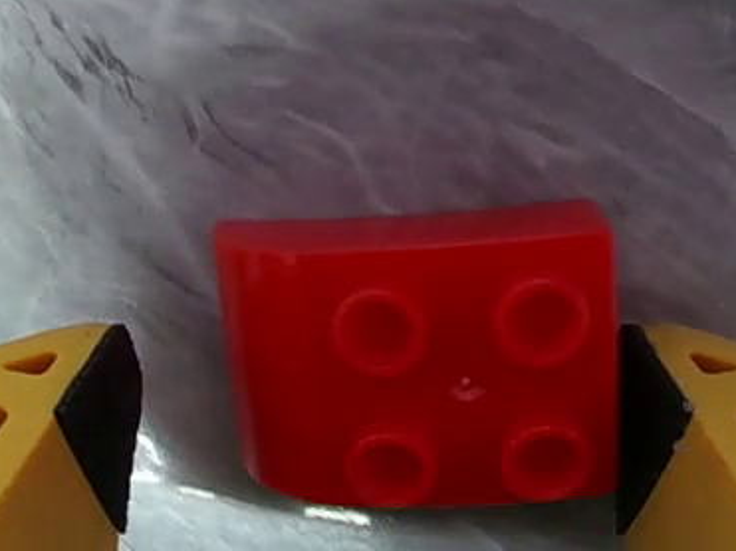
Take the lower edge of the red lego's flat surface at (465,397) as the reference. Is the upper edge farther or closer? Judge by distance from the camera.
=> closer
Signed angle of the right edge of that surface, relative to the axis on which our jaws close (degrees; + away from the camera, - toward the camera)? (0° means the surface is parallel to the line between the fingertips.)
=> -6
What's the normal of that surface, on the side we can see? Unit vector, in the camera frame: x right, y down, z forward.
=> [-0.11, 0.31, -0.94]
